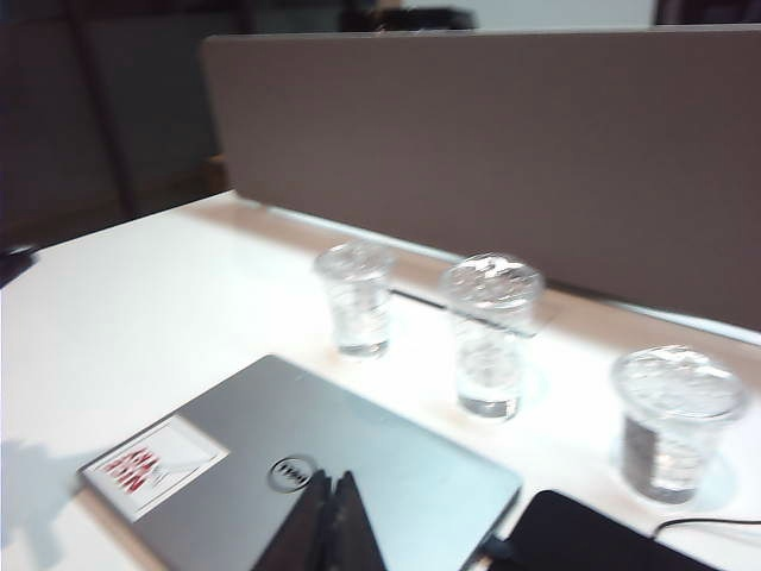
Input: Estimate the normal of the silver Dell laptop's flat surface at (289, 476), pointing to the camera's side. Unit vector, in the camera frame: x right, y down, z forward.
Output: (-0.06, -0.89, -0.45)
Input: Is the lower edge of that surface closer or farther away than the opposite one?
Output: closer
